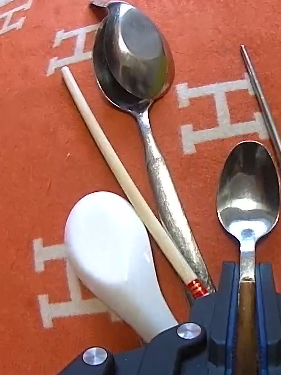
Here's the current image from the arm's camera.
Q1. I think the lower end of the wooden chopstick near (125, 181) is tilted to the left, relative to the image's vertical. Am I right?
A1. Nope.

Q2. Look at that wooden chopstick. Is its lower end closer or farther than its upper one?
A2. Closer.

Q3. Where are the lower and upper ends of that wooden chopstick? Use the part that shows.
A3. (200, 291) and (63, 66)

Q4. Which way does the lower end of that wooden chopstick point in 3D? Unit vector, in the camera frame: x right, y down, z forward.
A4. [0.49, 0.75, -0.44]

